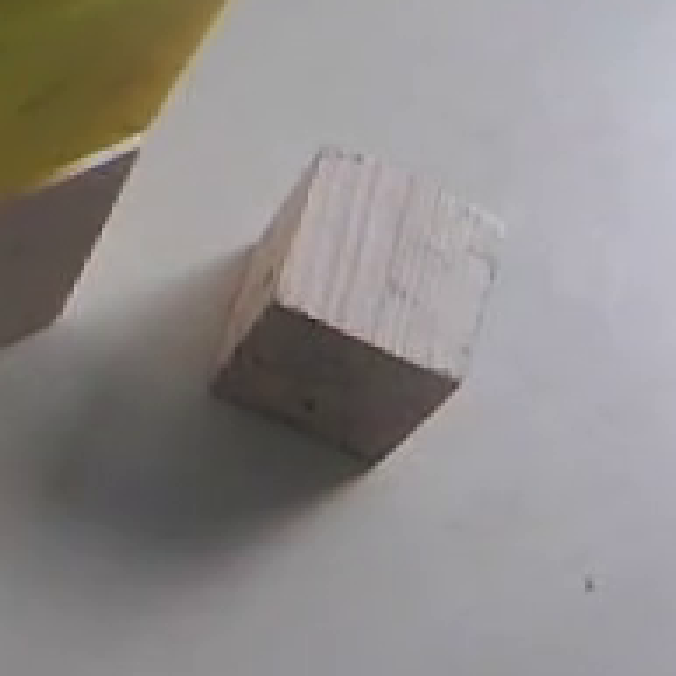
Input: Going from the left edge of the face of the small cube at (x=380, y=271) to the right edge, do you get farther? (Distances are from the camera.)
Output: yes
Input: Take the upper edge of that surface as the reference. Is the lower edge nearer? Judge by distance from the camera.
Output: yes
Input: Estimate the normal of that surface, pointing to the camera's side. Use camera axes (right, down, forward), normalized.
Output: [0.37, -0.45, -0.81]
